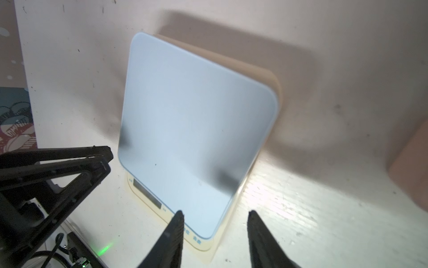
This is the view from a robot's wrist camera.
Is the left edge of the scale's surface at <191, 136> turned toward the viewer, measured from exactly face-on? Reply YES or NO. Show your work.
Normal (right, down, forward): (-0.44, 0.19, -0.88)
Result: NO
